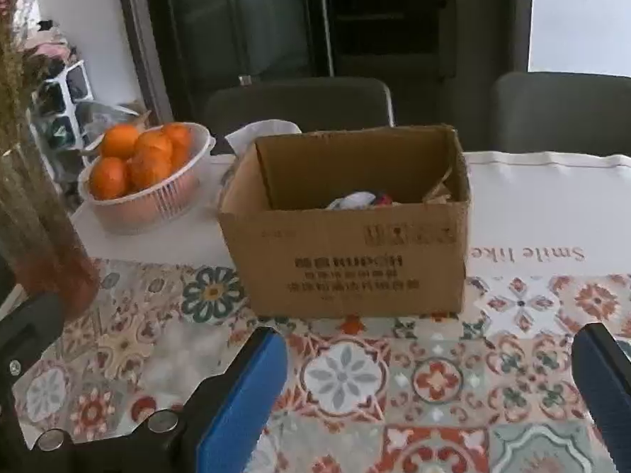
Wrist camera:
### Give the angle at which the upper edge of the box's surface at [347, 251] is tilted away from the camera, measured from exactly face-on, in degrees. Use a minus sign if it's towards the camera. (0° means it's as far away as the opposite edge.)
-43

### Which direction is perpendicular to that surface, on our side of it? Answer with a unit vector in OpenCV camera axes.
[-0.15, 0.66, -0.74]

